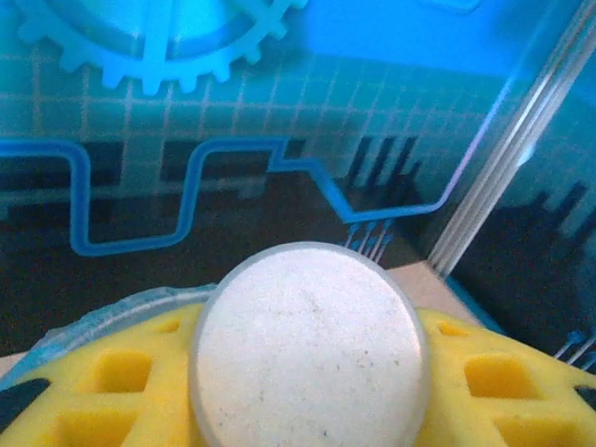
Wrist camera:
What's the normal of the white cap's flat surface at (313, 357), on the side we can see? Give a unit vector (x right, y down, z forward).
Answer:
x=0.09, y=-0.47, z=-0.88
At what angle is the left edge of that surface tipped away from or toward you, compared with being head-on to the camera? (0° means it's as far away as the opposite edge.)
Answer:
7 degrees toward
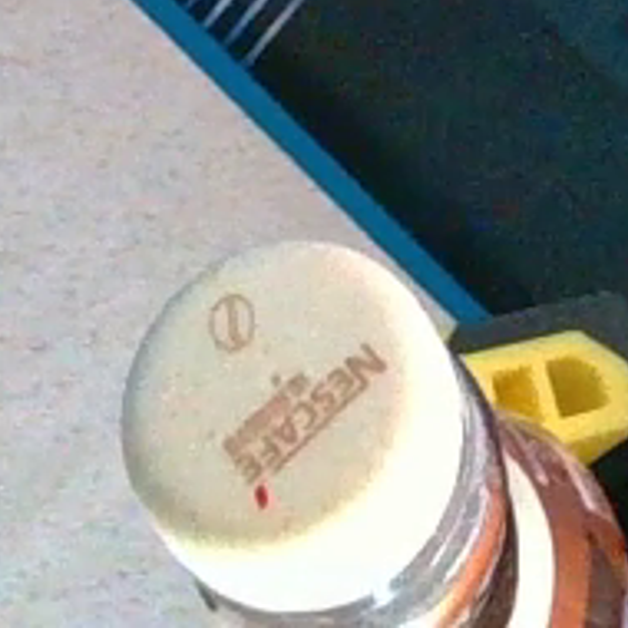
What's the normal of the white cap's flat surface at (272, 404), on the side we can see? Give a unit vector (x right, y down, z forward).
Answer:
x=-0.30, y=-0.34, z=-0.89
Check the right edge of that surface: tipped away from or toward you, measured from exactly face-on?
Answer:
toward
